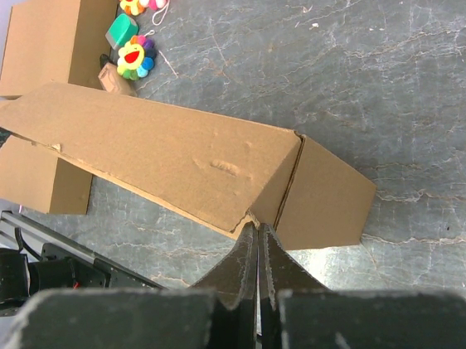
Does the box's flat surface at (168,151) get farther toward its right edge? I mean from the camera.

No.

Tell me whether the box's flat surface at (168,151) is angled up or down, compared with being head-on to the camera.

Up.

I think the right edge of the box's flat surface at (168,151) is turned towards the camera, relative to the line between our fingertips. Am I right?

Yes.

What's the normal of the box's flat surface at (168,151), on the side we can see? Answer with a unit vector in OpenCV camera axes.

[-0.32, -0.64, -0.70]

